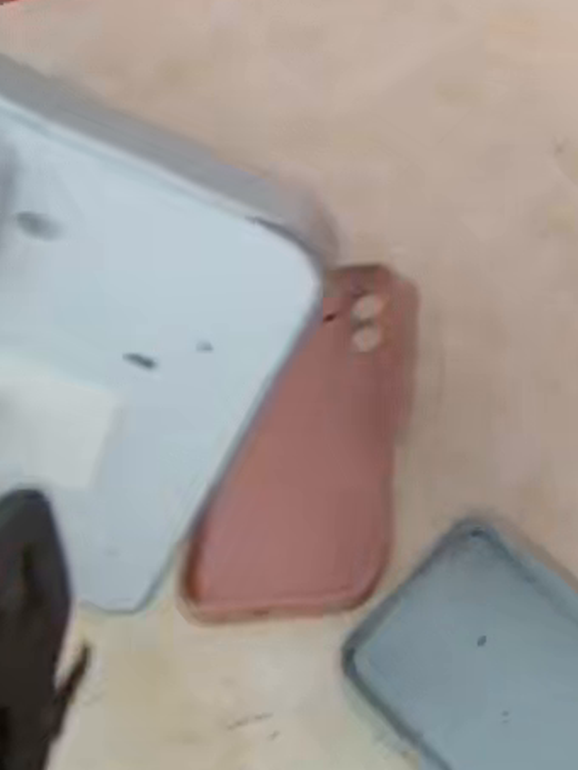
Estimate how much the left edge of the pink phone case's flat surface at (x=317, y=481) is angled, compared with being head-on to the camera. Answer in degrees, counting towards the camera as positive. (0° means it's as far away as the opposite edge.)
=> -10
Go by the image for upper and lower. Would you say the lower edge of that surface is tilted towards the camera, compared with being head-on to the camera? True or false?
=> true
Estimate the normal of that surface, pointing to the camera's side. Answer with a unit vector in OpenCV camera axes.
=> x=-0.15, y=-0.63, z=-0.76
